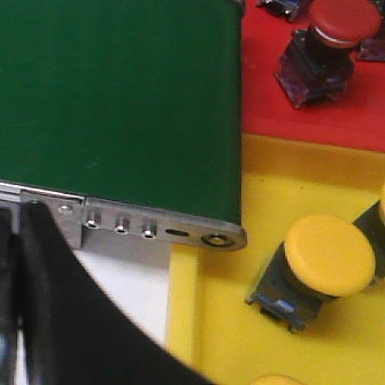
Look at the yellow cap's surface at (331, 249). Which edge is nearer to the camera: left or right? the left edge
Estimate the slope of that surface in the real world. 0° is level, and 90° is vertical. 1 degree
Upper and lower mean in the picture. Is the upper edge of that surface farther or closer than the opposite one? farther
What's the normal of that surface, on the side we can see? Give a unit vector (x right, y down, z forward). (0.19, -0.40, -0.89)
